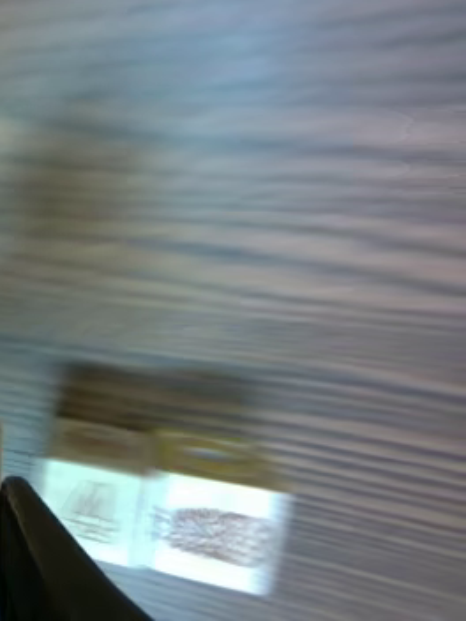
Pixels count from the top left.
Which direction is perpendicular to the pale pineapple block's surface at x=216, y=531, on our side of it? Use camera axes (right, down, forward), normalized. [0.21, 0.19, -0.96]
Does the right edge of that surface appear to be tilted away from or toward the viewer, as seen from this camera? Away
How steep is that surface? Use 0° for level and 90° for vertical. 1°
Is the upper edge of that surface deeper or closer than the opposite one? Closer
